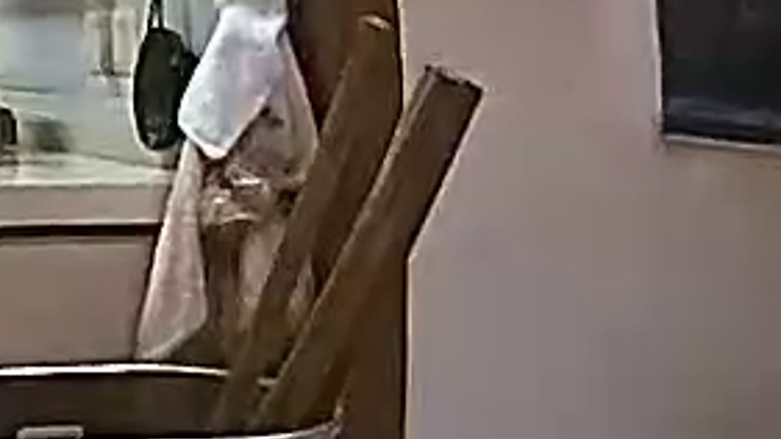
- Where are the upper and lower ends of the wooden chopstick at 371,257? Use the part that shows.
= 458,77 and 277,435
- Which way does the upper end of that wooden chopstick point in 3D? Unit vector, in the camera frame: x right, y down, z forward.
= x=0.48, y=-0.86, z=0.20
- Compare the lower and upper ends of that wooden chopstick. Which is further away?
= Upper.
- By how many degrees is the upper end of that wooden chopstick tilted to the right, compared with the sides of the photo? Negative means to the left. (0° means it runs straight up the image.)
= 27
